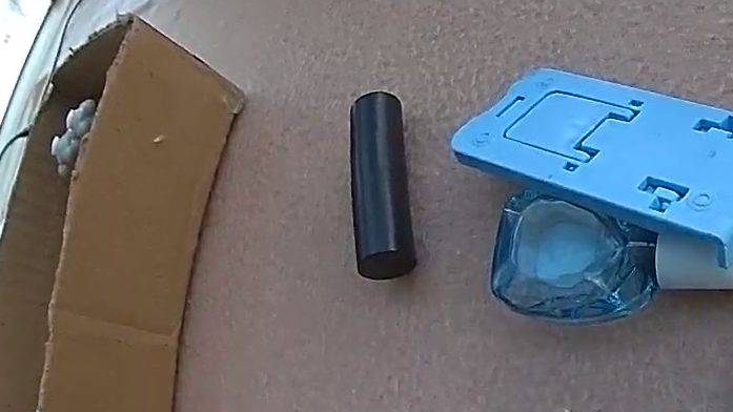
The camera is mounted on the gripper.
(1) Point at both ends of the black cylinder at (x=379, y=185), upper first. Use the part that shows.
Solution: (x=376, y=91) and (x=387, y=279)
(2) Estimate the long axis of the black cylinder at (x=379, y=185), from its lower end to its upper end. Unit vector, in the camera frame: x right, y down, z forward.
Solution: (-0.07, -0.86, 0.51)
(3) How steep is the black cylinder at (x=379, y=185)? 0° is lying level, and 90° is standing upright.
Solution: 0 degrees
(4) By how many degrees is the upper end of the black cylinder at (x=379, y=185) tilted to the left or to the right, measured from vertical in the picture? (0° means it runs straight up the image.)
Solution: 4 degrees to the left
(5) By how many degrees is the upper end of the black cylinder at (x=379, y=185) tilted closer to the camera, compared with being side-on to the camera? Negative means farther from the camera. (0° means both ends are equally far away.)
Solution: -33
